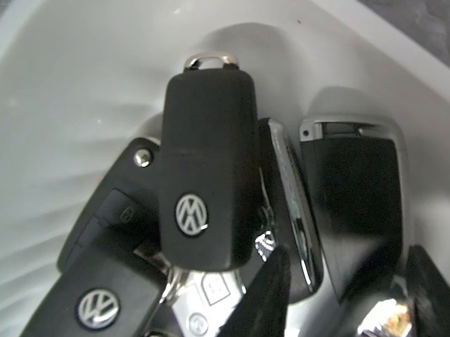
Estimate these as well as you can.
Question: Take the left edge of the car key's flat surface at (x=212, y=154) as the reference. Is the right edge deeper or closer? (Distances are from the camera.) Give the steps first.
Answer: Normal (right, down, forward): [-0.33, 0.14, -0.93]
Result: closer

